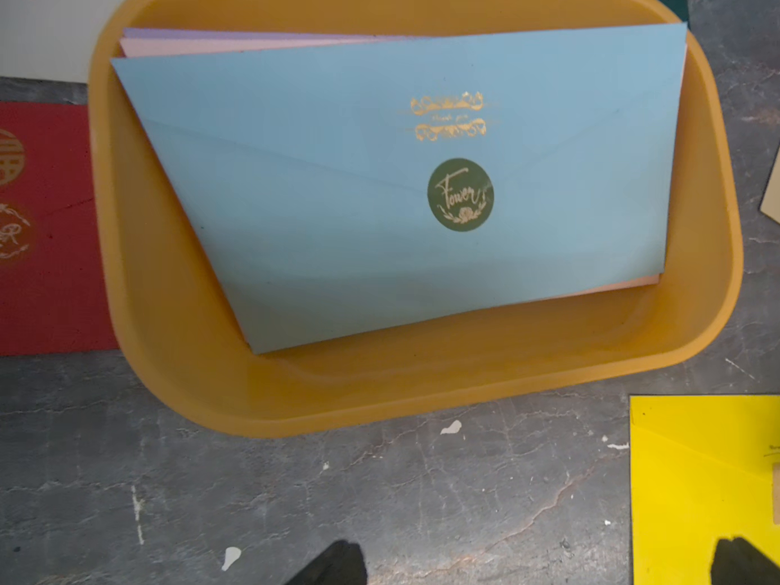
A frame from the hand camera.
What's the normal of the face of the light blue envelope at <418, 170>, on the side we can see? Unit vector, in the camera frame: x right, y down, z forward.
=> (-0.08, 0.36, -0.93)
